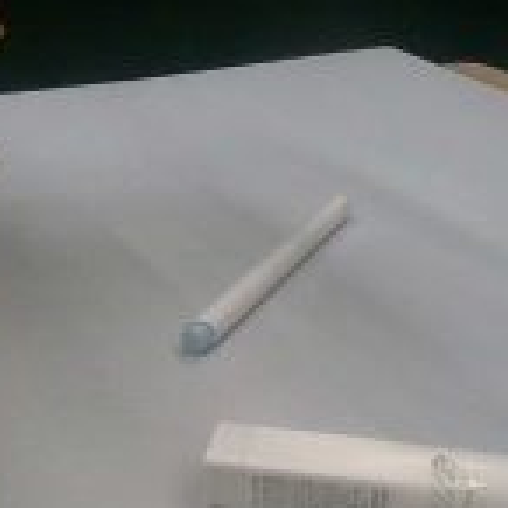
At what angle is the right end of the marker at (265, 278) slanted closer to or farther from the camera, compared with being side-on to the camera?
54 degrees farther

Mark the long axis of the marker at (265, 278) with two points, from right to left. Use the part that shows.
(349, 203) and (183, 352)

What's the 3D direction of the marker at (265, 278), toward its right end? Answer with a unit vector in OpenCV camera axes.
x=0.47, y=-0.38, z=0.80

